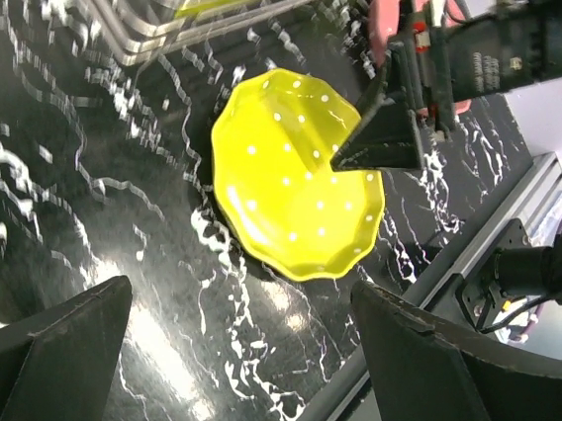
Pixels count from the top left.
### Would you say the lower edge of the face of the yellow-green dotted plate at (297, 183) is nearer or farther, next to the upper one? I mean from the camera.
nearer

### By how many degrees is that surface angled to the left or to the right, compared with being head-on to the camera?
36 degrees right

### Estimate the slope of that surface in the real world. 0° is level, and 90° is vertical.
3 degrees

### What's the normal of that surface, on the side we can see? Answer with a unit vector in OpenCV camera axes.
(0.54, -0.17, -0.83)

